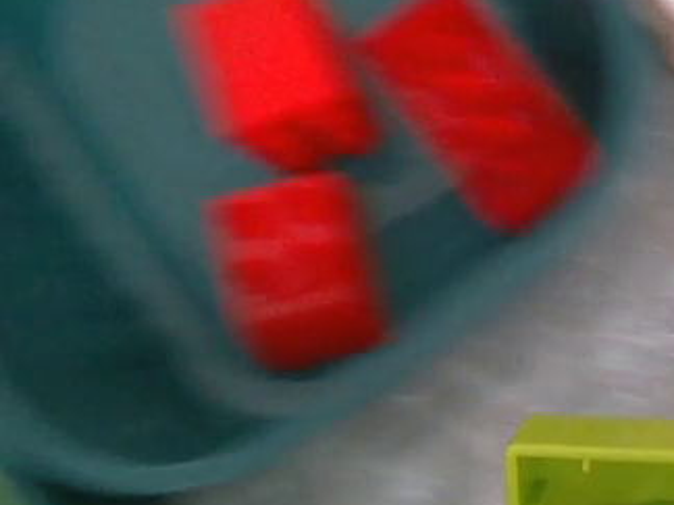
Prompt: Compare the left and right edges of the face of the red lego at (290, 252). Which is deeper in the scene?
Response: Left.

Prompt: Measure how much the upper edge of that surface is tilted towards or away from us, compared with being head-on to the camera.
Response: 10° away.

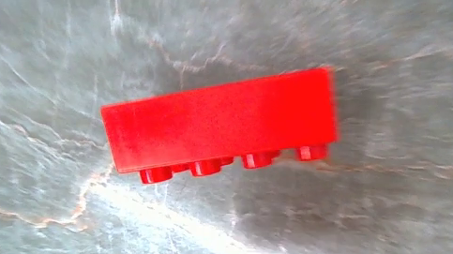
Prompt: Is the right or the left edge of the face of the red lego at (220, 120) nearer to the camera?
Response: Right.

